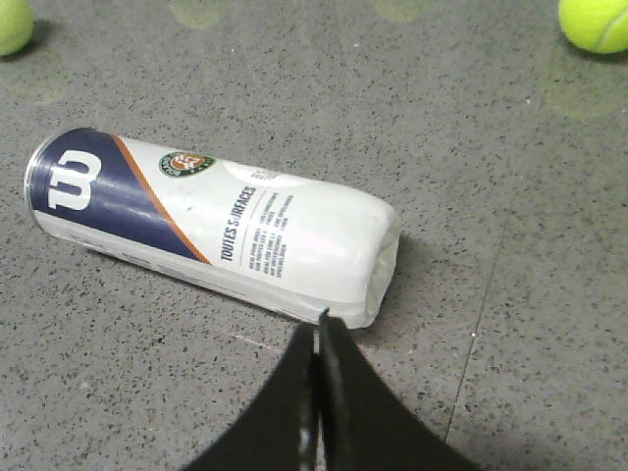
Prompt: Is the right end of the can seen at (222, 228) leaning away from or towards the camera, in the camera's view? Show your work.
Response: Ends: right (390, 280); left (27, 167)
Axis, left to right (right, down, forward): [0.91, 0.27, -0.31]
Result: Towards the camera

